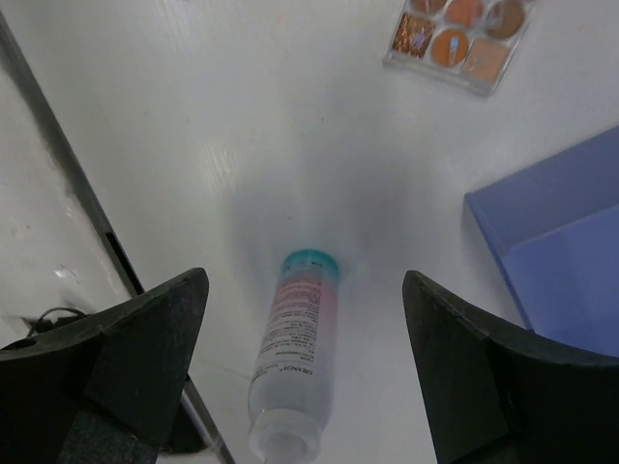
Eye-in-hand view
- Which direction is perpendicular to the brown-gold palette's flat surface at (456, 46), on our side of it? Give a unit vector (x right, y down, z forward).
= [-0.12, 0.51, -0.85]
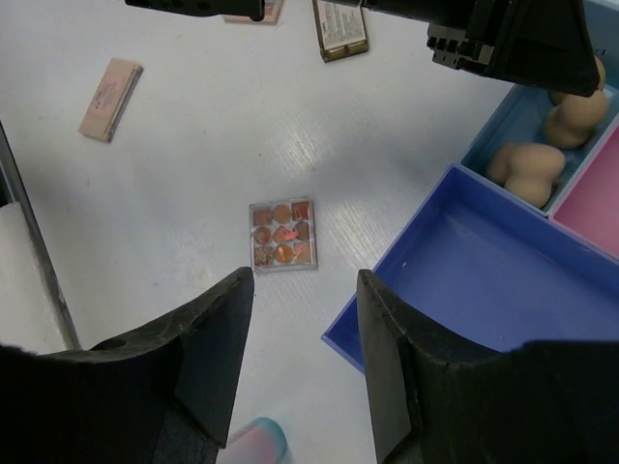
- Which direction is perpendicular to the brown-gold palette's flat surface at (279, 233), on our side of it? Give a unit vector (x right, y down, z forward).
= [-0.28, -0.20, -0.94]
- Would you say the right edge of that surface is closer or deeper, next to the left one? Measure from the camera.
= closer
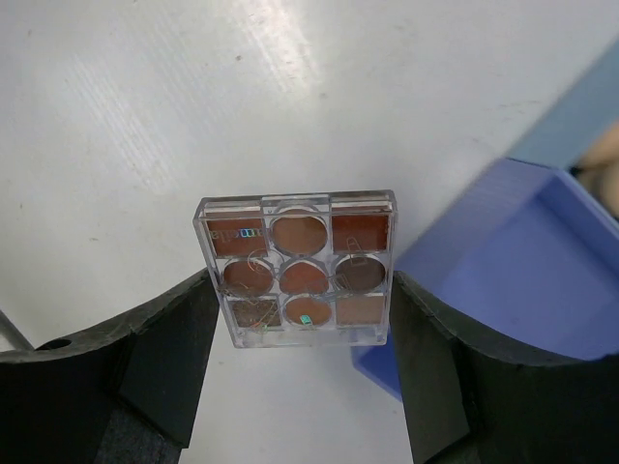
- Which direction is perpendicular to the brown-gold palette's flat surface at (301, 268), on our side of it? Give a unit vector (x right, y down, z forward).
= [-0.04, 0.57, -0.82]
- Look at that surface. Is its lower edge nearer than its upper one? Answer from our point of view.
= no
